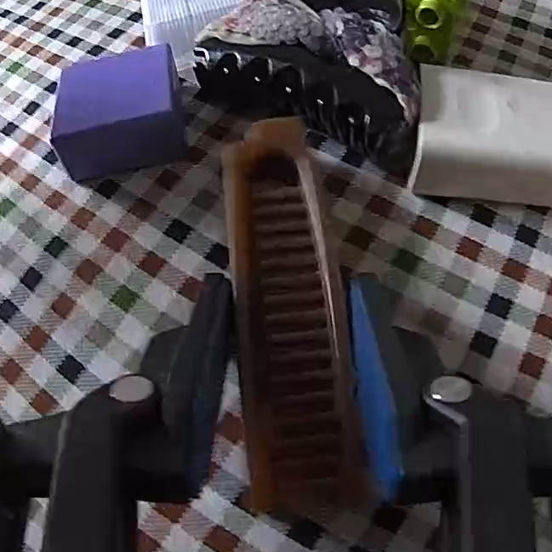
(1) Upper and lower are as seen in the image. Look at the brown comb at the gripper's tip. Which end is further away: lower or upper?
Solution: upper
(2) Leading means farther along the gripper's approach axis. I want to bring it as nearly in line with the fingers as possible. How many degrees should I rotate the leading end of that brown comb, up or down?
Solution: turn it 40 degrees down
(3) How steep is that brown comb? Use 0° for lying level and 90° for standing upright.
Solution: 4 degrees
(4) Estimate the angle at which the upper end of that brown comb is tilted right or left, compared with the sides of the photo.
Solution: 7 degrees left
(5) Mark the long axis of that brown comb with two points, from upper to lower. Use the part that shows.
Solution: (262, 120) and (311, 511)
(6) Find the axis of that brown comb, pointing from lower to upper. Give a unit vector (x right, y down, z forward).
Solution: x=-0.11, y=-0.92, z=0.37
